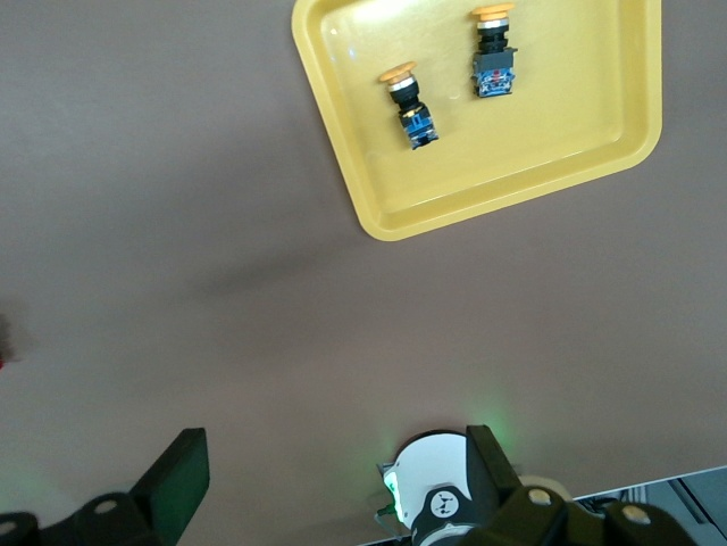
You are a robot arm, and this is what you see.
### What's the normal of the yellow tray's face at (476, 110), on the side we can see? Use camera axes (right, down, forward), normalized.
x=0.02, y=0.46, z=-0.89

